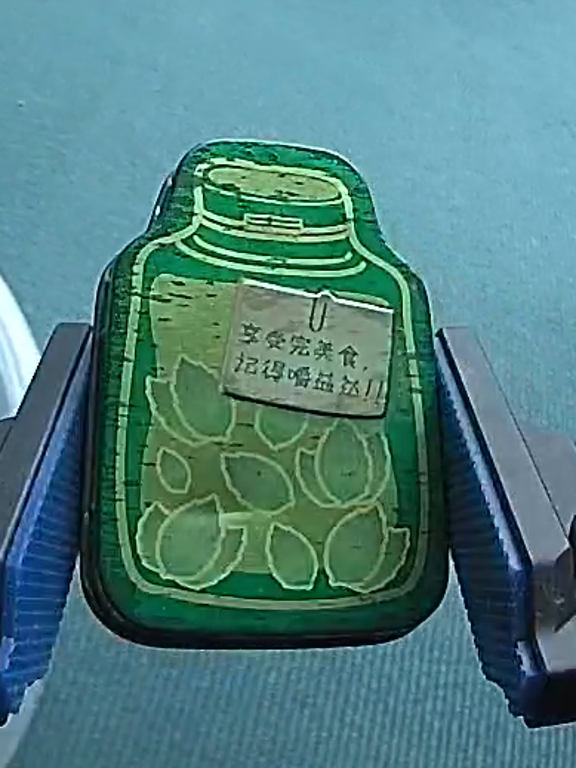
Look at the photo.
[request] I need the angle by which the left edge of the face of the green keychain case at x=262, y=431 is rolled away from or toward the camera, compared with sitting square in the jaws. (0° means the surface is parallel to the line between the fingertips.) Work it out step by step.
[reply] Normal (right, down, forward): [0.20, -0.30, -0.93]
Line between the fingertips: [1.00, 0.00, 0.05]
Result: 9° toward the camera.
